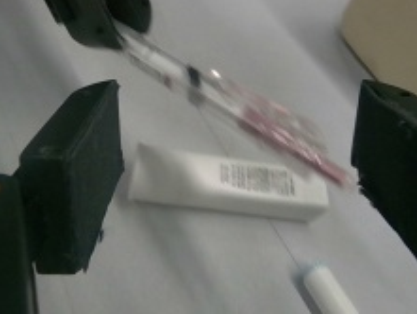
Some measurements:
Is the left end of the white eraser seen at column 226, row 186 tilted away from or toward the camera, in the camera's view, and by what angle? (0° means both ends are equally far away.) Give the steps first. Ends: left column 127, row 169; right column 329, row 203
Axis, right to left (right, down, forward): x=-0.96, y=-0.17, z=-0.20
Result: toward the camera by 16 degrees
